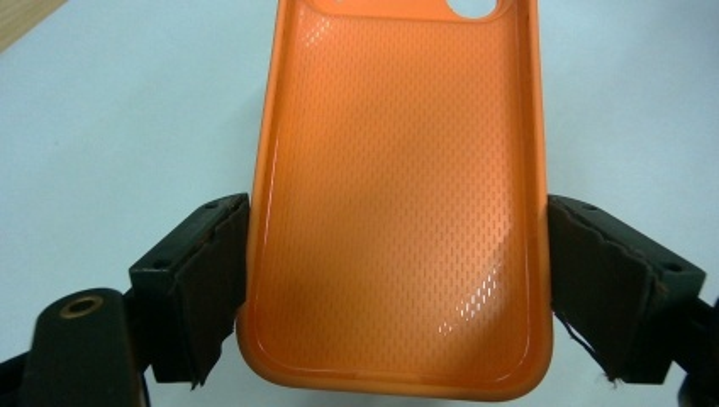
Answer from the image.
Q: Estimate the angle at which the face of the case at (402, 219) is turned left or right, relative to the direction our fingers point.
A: Left by 3°.
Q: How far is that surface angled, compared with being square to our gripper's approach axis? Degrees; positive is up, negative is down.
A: 29
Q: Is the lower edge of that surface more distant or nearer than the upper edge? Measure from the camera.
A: Nearer.
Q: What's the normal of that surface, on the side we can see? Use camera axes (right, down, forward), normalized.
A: [-0.04, -0.21, -0.98]
